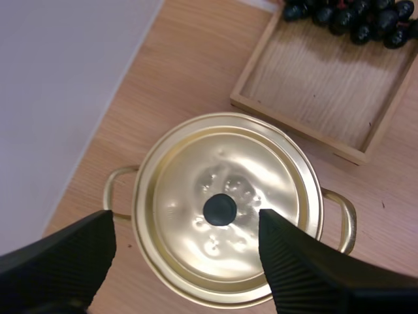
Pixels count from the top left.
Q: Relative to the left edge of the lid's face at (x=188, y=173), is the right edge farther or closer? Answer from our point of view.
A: Closer
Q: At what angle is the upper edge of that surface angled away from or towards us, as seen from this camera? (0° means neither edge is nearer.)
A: Away by 1 degree
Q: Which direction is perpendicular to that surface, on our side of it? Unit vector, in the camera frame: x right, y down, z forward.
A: [-0.20, -0.08, -0.98]
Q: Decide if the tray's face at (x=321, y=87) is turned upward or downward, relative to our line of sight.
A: Up
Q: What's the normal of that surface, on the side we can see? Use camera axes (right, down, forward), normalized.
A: [-0.19, -0.09, -0.98]
